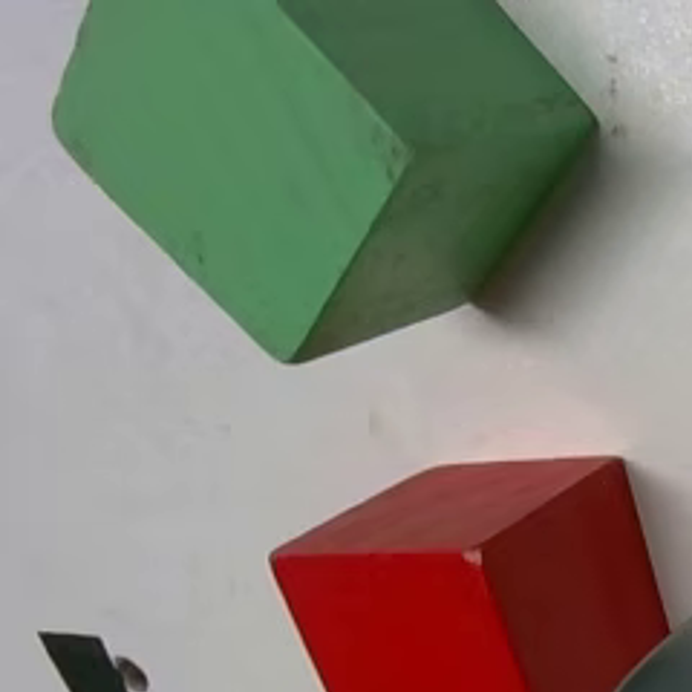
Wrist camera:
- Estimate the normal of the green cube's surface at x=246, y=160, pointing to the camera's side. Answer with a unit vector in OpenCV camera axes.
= x=-0.61, y=0.27, z=-0.74
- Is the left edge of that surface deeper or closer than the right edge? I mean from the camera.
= Deeper.
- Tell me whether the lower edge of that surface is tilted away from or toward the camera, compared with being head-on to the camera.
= Away from the camera.
